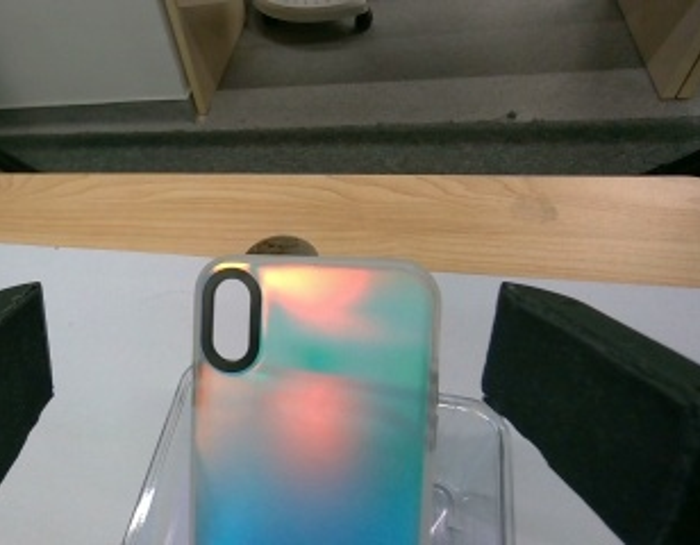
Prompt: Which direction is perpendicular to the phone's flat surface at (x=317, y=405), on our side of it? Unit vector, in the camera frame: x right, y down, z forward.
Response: x=-0.08, y=0.00, z=-1.00

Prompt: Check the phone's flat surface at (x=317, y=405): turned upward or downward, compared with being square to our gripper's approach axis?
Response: Up.

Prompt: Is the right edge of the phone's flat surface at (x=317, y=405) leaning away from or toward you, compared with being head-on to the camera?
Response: Toward.

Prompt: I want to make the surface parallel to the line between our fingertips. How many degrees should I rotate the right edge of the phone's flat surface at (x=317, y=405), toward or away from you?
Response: Turn it 19 degrees away from me.

